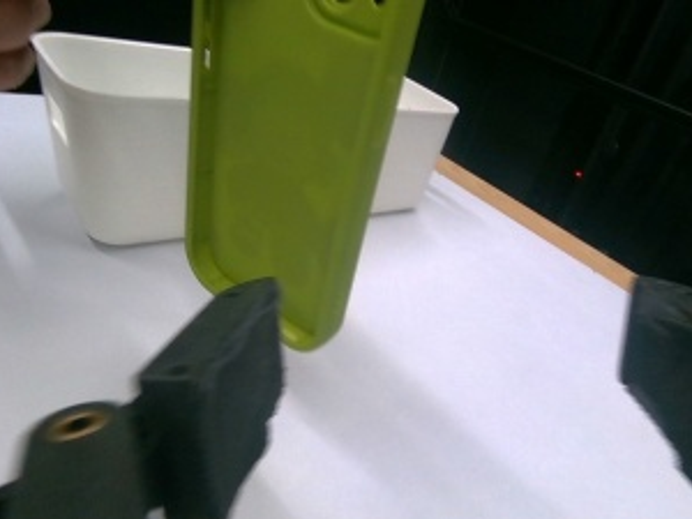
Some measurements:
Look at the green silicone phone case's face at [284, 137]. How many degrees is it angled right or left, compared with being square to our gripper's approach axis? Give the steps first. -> Normal (right, down, forward): [-0.68, 0.19, -0.71]
Fingers: [0.11, -0.28, 0.95]
Result: 37 degrees left
